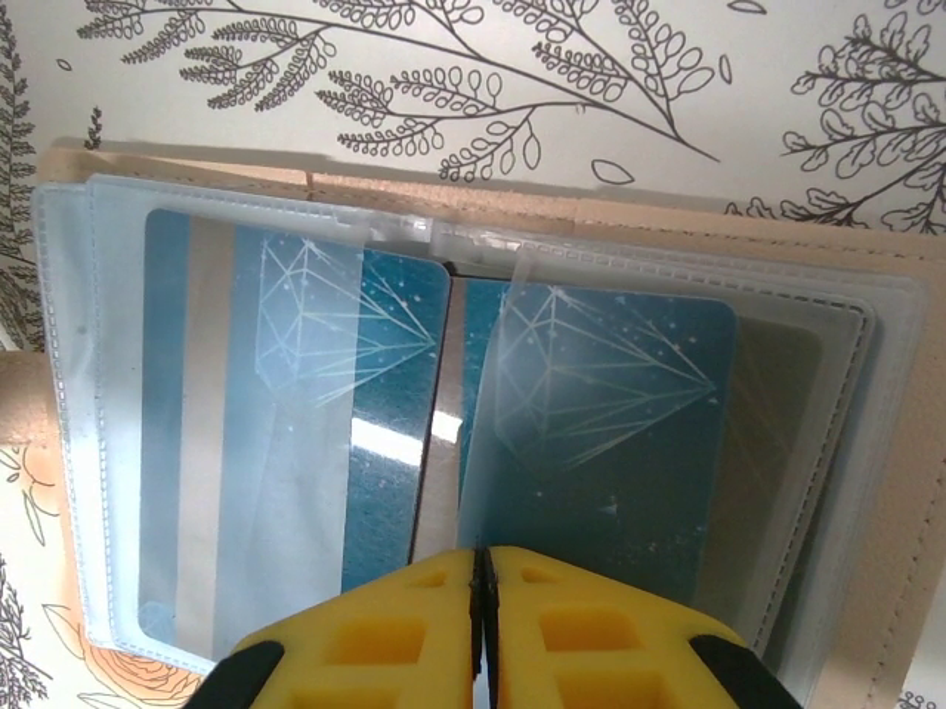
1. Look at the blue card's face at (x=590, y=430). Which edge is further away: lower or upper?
Lower
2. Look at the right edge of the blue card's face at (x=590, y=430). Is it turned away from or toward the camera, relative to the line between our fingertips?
Toward
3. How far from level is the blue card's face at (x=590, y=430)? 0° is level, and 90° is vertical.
2°
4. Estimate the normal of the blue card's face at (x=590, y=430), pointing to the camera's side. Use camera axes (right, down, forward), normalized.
x=-0.23, y=0.20, z=-0.95
